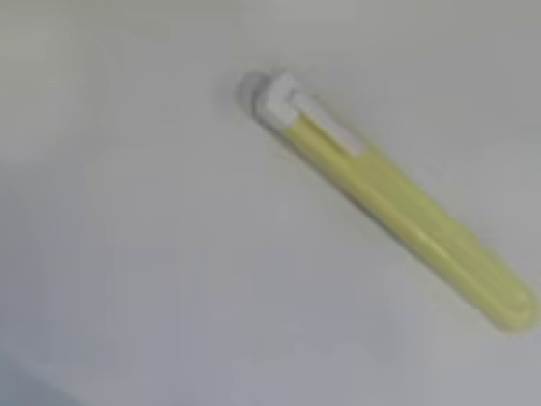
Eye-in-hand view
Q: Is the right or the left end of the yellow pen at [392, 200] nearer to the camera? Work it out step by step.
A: Ends: left [259, 85]; right [533, 322]
Axis, right to left (right, down, forward): (-0.71, -0.62, -0.35)
Result: left
